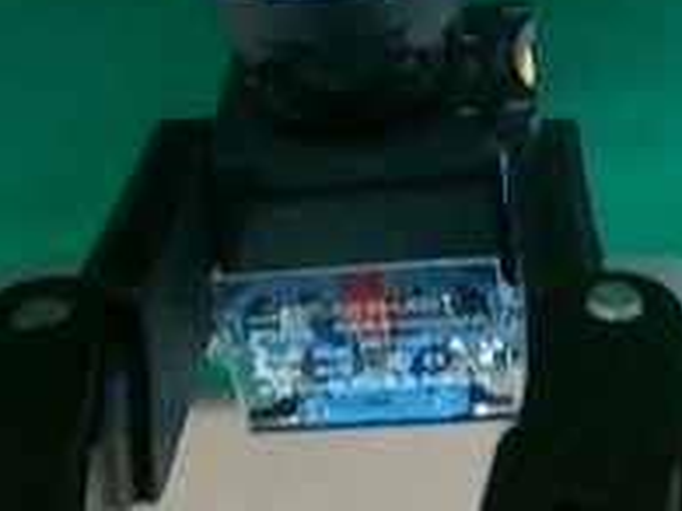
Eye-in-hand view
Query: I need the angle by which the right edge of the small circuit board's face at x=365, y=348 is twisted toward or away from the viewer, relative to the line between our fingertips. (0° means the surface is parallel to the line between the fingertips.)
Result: Toward by 2°.
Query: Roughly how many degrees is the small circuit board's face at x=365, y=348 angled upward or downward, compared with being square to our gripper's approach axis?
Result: Down by 14°.
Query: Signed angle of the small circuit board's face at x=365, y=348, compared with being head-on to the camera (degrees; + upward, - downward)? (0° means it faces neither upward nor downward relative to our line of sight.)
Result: -46
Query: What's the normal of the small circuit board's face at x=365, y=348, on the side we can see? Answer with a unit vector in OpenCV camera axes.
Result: x=-0.09, y=0.67, z=-0.73
